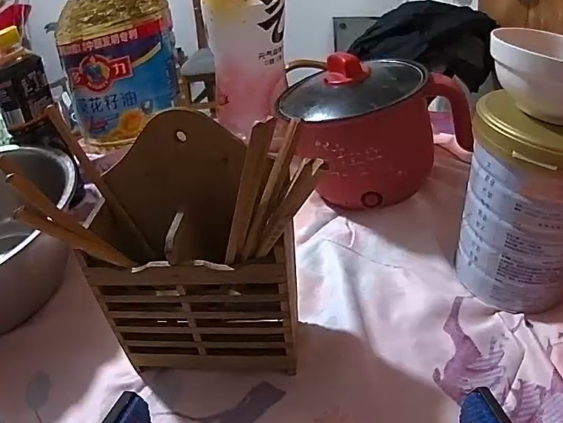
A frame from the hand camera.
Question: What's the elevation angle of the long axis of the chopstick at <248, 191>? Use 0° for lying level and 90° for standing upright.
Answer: 69°.

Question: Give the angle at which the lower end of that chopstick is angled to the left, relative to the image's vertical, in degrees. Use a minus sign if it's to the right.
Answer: 13

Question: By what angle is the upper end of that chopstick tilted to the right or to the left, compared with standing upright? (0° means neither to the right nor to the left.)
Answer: 16° right.

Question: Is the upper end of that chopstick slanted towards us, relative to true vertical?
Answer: Yes.

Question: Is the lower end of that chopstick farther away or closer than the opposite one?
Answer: Farther away.

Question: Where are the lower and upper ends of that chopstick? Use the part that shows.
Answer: <231, 265> and <266, 117>

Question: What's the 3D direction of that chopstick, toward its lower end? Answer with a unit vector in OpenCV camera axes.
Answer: [-0.22, 0.67, 0.71]

